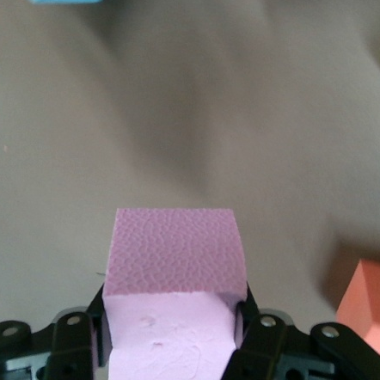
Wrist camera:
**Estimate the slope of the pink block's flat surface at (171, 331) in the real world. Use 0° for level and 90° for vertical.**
21°

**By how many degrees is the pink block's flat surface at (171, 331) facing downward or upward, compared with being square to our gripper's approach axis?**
down by 21°

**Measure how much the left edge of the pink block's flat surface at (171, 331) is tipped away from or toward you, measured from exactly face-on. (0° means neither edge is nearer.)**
toward by 2°

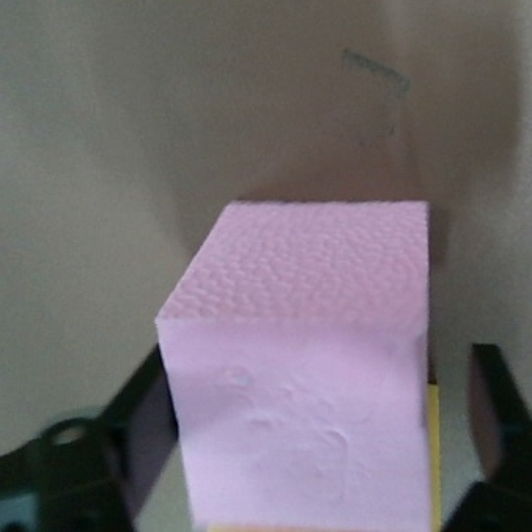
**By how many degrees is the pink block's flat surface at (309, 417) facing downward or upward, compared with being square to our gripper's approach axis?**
down by 14°

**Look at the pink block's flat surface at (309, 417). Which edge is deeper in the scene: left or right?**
left

